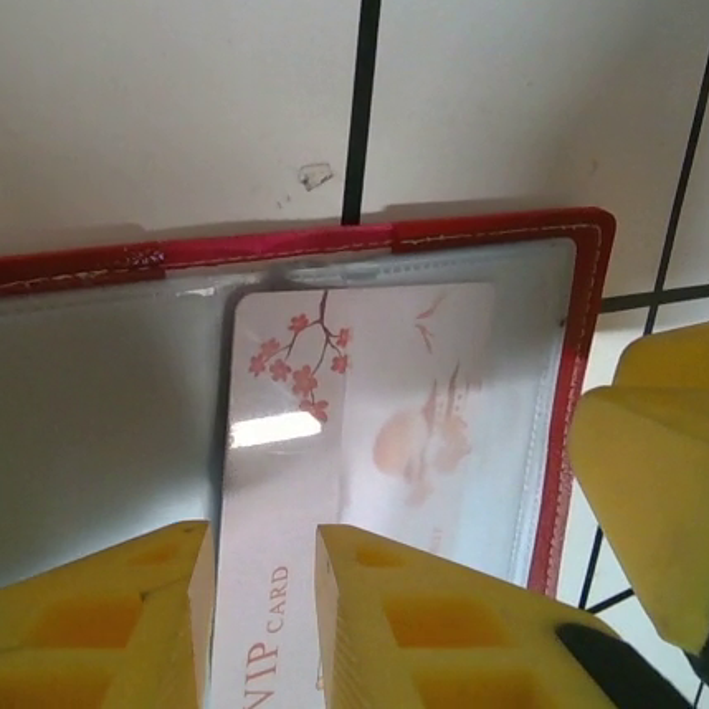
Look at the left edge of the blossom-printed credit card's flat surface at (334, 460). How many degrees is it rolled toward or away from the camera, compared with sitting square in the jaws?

Toward by 27°.

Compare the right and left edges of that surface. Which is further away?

Right.

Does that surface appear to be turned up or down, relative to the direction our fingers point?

Up.

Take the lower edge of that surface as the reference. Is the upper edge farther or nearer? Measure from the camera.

Nearer.

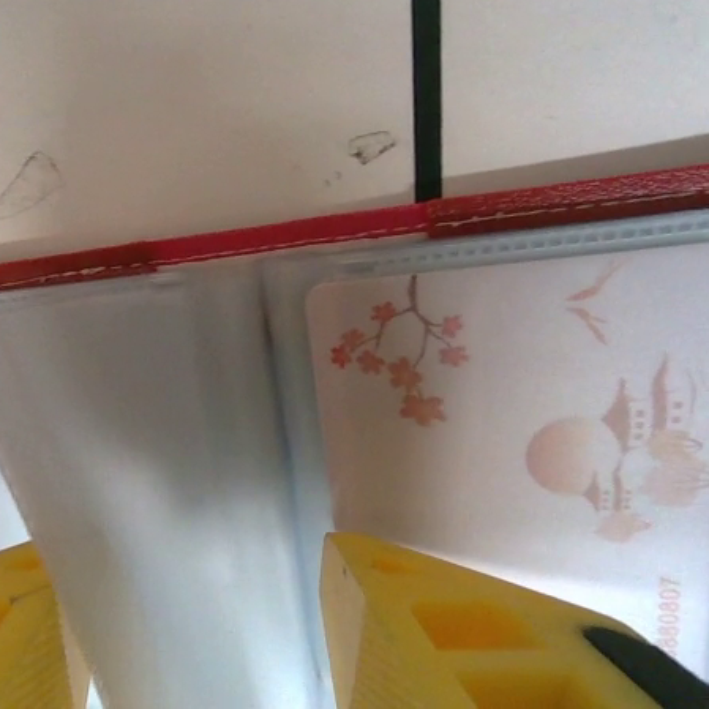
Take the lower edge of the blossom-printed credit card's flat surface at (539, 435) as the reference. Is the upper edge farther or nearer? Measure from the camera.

Nearer.

